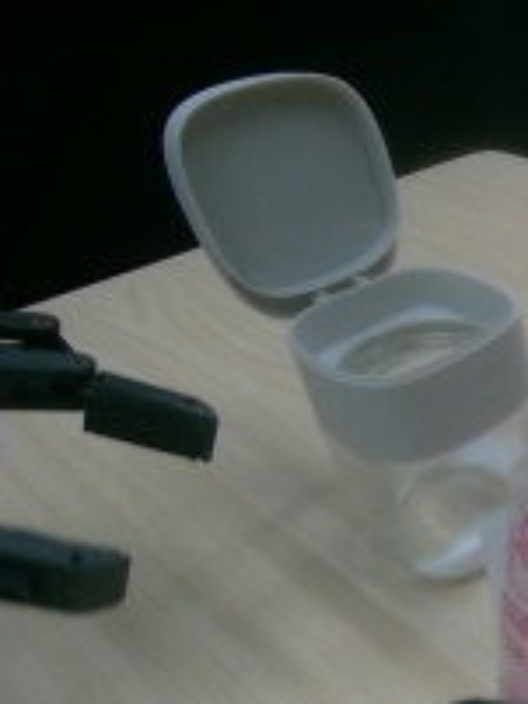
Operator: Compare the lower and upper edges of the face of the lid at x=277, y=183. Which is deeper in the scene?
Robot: Lower.
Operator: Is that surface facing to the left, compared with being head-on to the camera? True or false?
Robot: False.
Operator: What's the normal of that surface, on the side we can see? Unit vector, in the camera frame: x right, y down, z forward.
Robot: [0.46, 0.28, -0.84]
